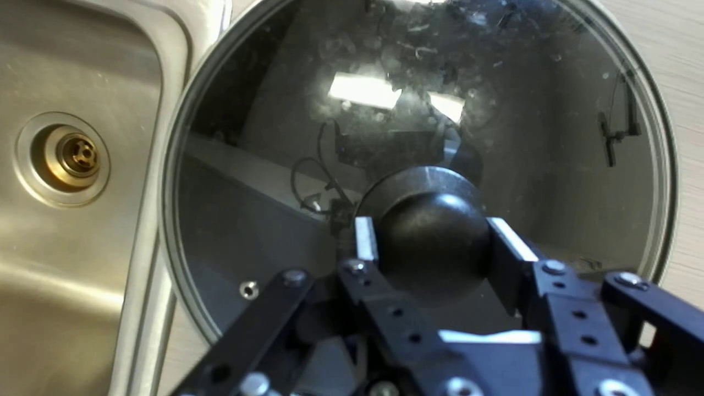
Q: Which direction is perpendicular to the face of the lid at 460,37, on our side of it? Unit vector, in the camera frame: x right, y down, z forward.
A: x=-0.03, y=0.15, z=-0.99
